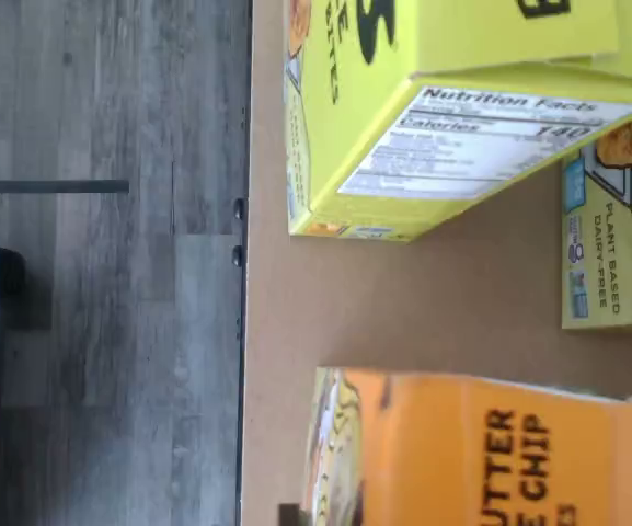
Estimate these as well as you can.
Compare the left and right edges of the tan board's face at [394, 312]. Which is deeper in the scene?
right

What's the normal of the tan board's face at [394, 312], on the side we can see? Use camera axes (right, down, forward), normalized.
x=0.11, y=-0.15, z=-0.98

